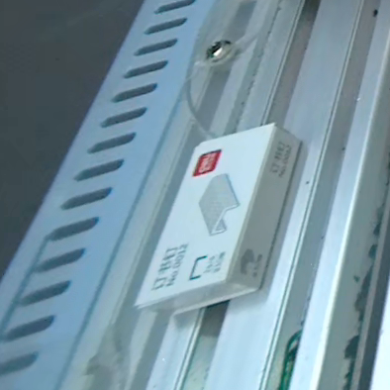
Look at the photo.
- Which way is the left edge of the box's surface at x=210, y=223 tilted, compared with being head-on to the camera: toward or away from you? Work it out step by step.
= Normal (right, down, forward): [-0.63, -0.41, -0.66]
Result: Away
